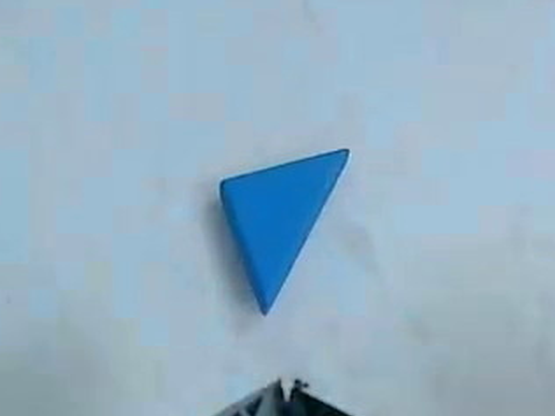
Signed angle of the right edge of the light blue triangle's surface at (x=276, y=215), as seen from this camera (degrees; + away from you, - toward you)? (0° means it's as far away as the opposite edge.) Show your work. Normal (right, down, forward): (0.11, -0.40, -0.91)
Result: 7
